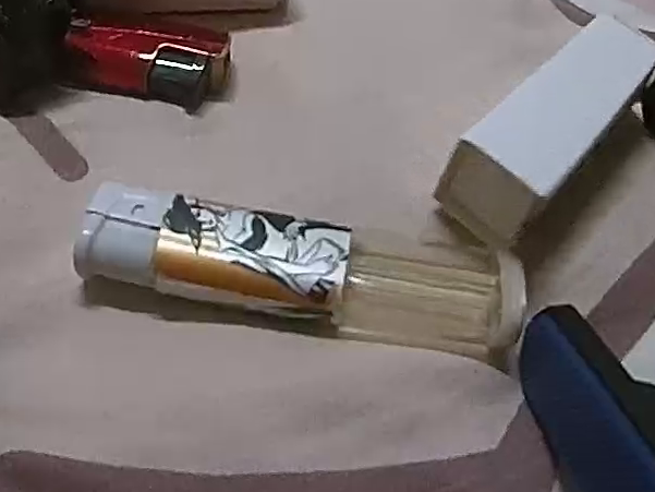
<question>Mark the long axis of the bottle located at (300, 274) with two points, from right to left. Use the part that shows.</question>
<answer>(521, 317) and (81, 221)</answer>
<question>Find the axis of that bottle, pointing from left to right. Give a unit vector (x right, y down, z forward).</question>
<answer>(0.94, 0.22, 0.25)</answer>
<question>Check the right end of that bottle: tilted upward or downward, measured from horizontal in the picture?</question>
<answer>down</answer>
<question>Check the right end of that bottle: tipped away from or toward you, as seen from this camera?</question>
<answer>away</answer>
